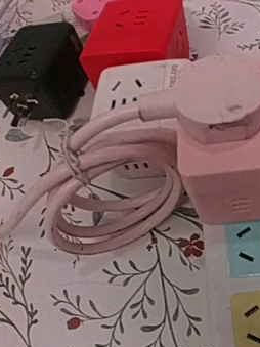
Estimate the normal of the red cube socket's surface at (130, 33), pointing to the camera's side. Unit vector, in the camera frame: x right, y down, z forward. x=-0.29, y=-0.43, z=-0.85
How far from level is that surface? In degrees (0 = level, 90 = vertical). 1°.
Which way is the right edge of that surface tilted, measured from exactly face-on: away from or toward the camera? Toward the camera.
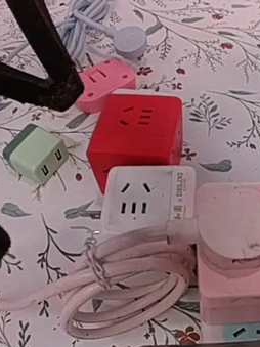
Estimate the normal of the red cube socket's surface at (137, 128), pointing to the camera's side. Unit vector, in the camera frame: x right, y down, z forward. x=-0.14, y=-0.58, z=-0.80
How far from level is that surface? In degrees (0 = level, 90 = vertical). 1°.
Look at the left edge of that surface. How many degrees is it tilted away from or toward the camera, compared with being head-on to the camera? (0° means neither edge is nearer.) Away from the camera by 9°.
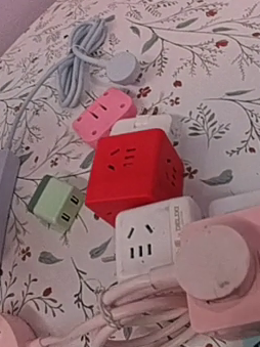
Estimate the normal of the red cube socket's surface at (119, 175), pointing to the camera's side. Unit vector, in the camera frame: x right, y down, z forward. x=-0.43, y=-0.50, z=-0.75
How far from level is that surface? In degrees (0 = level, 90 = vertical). 1°.
